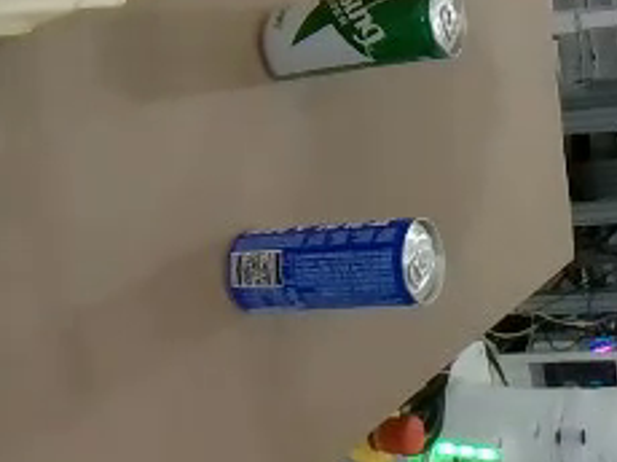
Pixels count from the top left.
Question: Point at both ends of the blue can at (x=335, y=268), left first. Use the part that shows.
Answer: (x=226, y=272) and (x=444, y=264)

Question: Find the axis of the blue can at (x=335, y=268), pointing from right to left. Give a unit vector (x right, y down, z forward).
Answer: [-0.85, 0.04, 0.52]

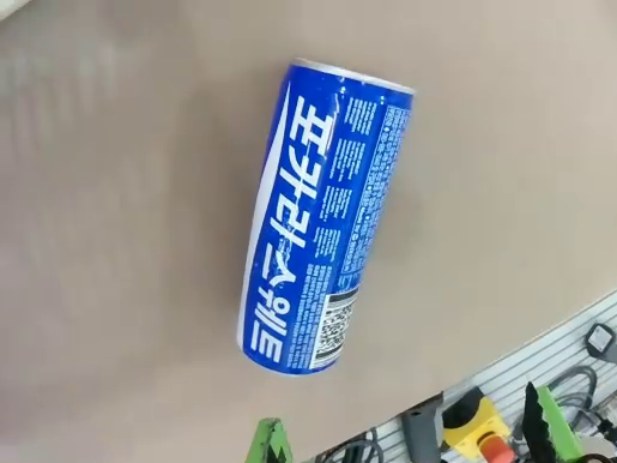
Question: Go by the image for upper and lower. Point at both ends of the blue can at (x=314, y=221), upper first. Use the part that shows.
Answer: (x=349, y=70) and (x=286, y=374)

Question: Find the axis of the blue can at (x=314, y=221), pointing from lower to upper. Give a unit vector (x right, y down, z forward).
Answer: [0.18, -0.91, -0.36]

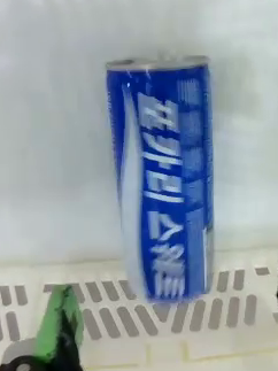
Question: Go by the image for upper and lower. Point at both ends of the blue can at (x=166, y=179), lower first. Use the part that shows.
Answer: (x=172, y=300) and (x=160, y=57)

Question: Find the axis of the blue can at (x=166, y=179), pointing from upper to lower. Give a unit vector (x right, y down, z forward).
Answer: [0.07, 0.89, 0.44]

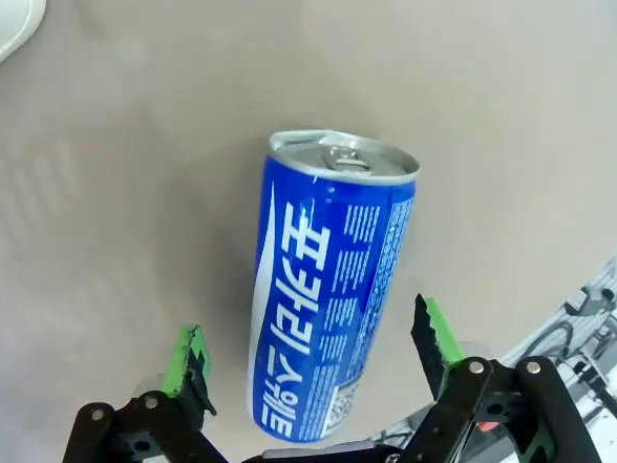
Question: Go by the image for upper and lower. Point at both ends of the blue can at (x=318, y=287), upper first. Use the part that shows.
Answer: (x=341, y=132) and (x=291, y=442)

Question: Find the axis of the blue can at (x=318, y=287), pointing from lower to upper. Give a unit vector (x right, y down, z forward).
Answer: [0.11, -0.89, -0.44]

